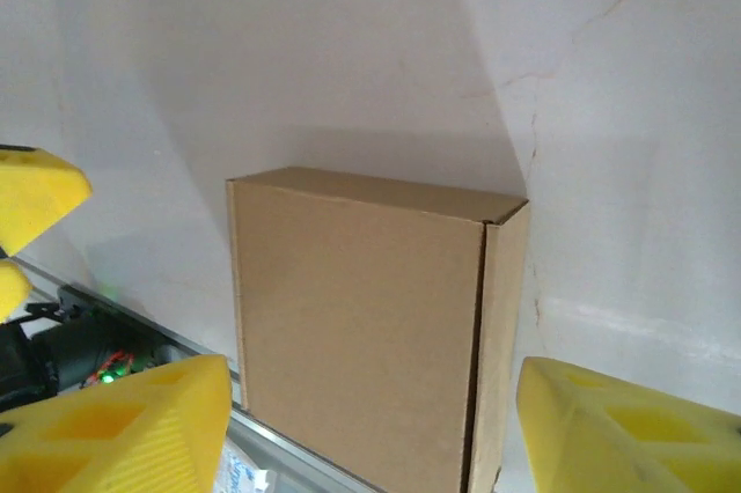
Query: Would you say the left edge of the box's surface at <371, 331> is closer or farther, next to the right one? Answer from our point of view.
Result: Farther.
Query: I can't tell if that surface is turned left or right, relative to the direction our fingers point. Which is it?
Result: Left.
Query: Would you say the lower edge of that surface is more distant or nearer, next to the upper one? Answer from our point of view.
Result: More distant.
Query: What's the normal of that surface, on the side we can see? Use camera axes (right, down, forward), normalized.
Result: x=-0.55, y=0.26, z=-0.79
